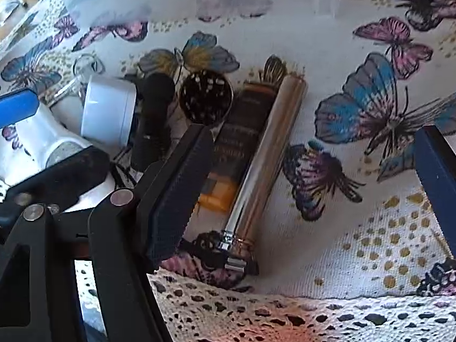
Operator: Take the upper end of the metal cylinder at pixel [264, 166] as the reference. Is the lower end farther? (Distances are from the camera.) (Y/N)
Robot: N
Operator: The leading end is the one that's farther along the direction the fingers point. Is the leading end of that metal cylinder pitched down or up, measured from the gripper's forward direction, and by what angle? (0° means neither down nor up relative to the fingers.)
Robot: 26° up
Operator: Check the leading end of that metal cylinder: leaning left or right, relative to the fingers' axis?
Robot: right
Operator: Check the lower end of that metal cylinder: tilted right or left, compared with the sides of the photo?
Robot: left
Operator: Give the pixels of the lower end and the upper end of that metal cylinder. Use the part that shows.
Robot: [230, 255] and [298, 76]
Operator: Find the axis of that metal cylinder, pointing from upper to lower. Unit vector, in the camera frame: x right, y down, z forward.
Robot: (-0.38, 0.85, -0.38)
